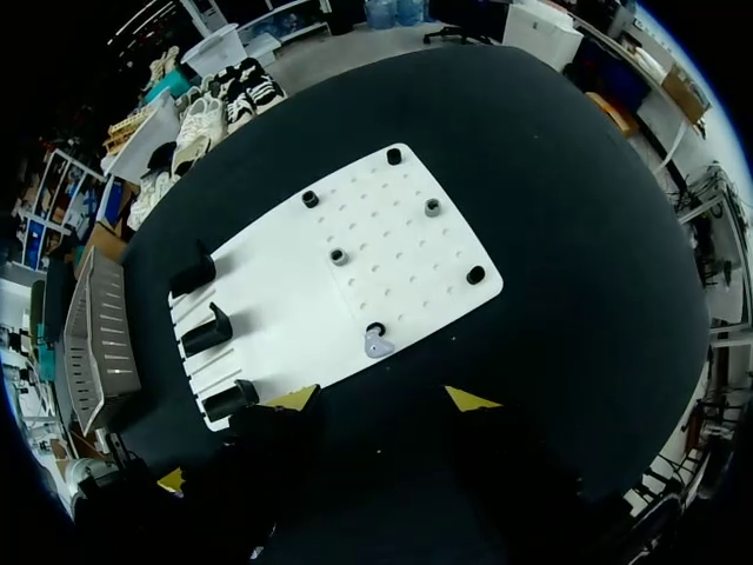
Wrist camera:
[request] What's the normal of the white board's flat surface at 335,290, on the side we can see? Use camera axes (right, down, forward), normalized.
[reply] x=-0.13, y=-0.19, z=-0.97
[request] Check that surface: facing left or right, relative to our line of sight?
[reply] left
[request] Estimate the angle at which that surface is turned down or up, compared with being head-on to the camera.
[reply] 10 deg up
